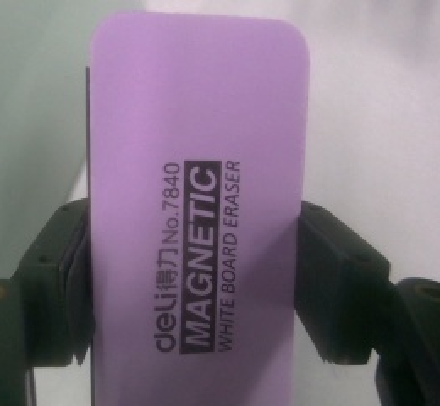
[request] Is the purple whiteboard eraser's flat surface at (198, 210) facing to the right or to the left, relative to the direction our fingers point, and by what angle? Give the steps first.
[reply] Normal (right, down, forward): [0.29, 0.07, -0.96]
Fingers: [-0.17, -0.30, 0.94]
Result: Right by 6 deg
